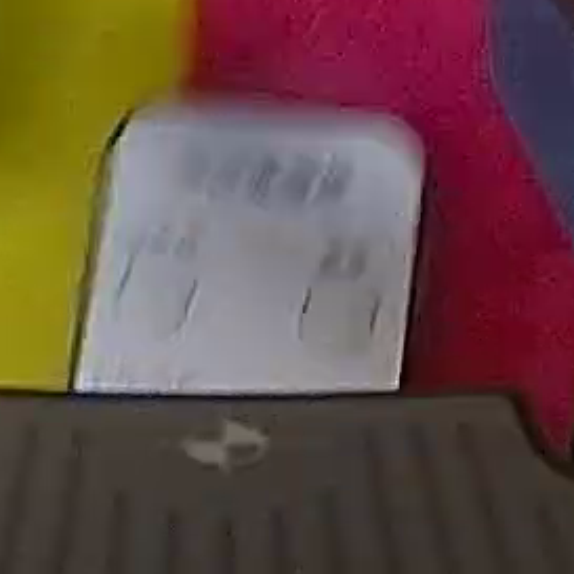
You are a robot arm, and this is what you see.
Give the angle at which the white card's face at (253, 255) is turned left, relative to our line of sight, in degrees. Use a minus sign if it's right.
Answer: 1
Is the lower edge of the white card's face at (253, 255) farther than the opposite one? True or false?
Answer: False
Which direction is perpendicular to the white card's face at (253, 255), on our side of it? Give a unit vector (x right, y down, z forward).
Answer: x=0.00, y=-0.19, z=-0.98
